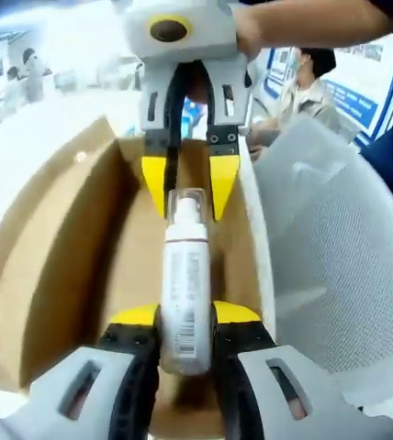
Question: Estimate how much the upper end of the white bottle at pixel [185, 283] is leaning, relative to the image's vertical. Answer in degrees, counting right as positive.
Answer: 1

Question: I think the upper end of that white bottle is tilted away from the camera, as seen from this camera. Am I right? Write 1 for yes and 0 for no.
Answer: 1

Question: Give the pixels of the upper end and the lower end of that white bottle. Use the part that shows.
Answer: [187, 189] and [183, 375]

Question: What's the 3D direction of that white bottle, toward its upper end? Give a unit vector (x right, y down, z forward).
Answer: [-0.01, -0.87, 0.49]

